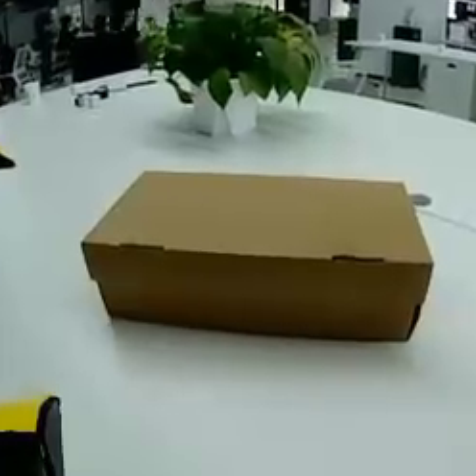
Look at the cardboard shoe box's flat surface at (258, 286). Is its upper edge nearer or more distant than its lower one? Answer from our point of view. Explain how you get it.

Normal (right, down, forward): x=-0.19, y=0.56, z=-0.81
Result: Nearer

